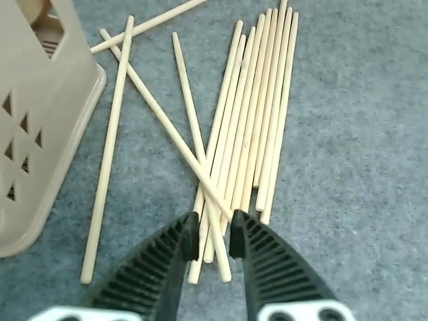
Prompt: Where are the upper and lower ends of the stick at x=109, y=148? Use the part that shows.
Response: x=132, y=15 and x=85, y=283

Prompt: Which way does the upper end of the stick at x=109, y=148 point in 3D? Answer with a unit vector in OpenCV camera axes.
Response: x=0.01, y=-0.91, z=0.42

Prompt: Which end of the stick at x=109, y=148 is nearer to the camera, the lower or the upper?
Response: Lower.

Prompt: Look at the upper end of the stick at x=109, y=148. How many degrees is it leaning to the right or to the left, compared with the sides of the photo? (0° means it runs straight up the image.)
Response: 10 degrees right.

